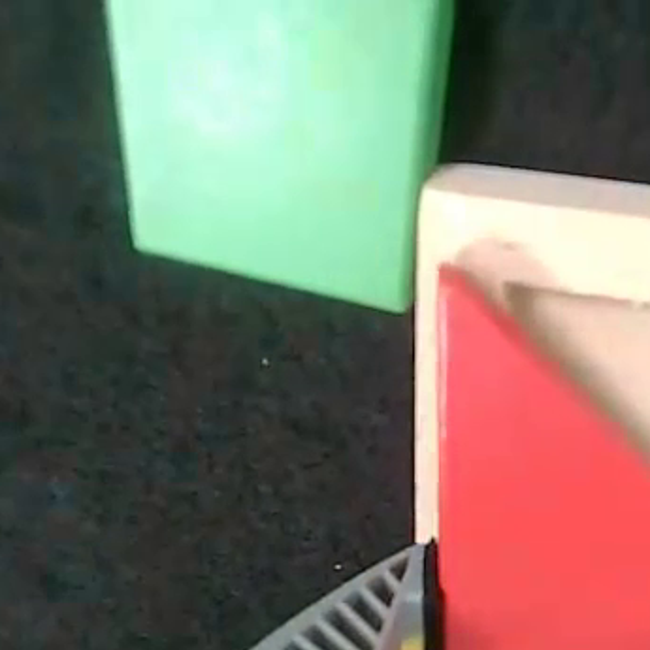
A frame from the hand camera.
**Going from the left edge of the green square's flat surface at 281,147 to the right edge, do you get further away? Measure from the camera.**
nope

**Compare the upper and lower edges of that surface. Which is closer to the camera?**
upper

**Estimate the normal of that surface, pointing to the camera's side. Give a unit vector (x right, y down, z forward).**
x=-0.35, y=0.46, z=-0.82

